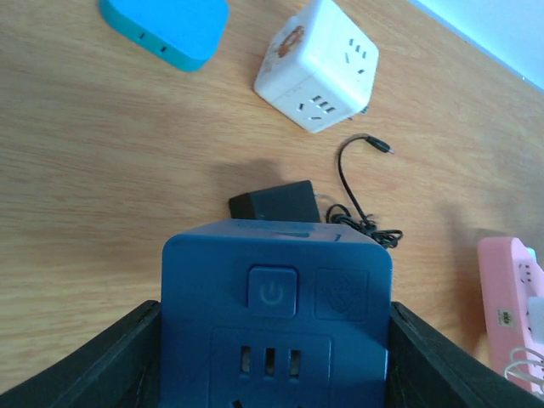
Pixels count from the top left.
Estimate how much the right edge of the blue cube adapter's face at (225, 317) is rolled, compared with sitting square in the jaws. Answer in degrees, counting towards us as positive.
3
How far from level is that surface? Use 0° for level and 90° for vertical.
39 deg
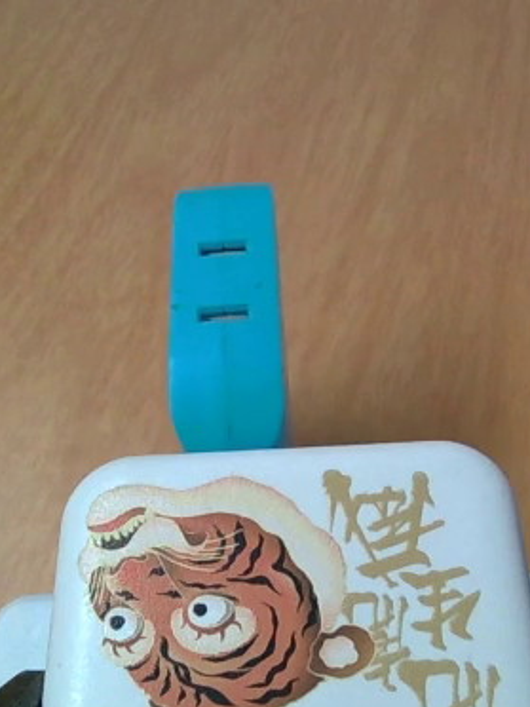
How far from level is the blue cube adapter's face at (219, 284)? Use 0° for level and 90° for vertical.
3 deg
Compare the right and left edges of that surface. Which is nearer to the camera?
right
